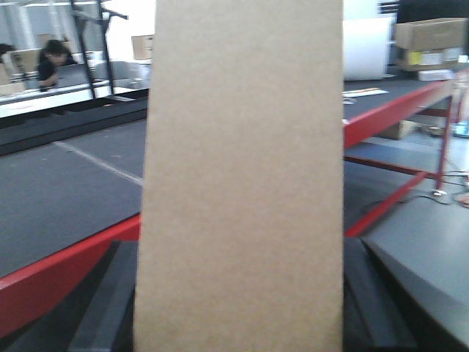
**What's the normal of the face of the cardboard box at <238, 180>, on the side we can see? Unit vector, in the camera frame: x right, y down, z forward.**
(0.01, -0.07, -1.00)

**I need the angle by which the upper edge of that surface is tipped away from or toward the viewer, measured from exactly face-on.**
away from the viewer by 3 degrees

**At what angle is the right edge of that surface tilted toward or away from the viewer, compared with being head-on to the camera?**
away from the viewer by 1 degree

